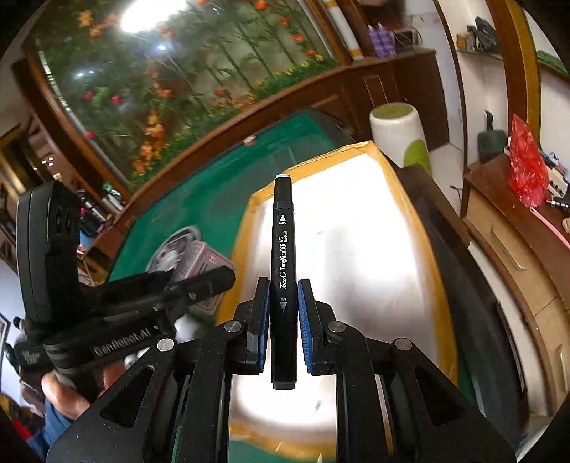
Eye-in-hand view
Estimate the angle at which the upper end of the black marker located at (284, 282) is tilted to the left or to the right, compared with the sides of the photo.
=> 0°
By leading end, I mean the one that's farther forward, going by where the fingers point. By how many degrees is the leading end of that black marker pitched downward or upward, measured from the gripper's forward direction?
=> up by 47°
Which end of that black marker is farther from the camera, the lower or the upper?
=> upper
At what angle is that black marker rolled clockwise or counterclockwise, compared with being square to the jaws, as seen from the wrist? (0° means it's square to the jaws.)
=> 0°
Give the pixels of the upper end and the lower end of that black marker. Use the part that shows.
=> (283, 174) and (284, 389)
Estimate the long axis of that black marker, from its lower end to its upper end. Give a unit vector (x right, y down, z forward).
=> [-0.01, -0.88, 0.48]
